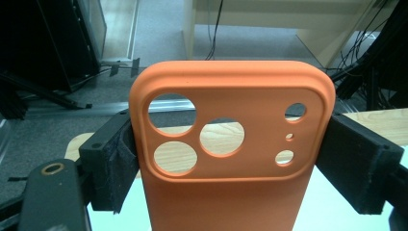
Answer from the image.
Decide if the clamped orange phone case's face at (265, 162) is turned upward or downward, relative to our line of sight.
Down
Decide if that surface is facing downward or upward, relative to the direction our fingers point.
Down
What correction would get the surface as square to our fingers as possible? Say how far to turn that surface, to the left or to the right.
Turn it left by 2°
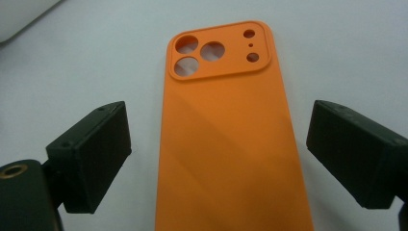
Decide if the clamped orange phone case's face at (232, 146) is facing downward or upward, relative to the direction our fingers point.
Up
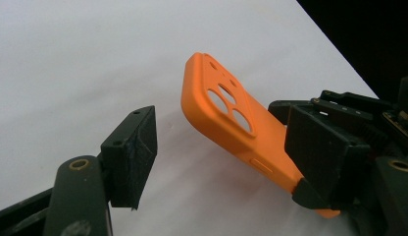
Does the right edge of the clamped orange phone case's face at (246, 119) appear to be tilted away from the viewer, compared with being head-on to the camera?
Yep
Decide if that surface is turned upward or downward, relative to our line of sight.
Up
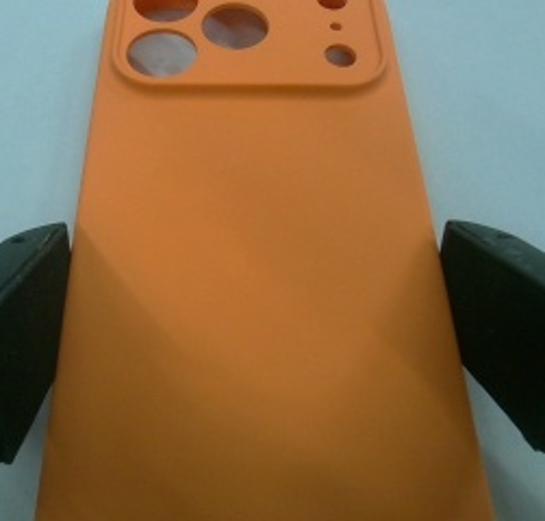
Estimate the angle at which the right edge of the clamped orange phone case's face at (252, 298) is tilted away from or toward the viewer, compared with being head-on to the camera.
Away by 3°
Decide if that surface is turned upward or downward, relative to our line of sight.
Up
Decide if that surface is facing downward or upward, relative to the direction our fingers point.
Up
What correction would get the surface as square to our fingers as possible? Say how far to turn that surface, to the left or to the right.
Turn it right by 2°
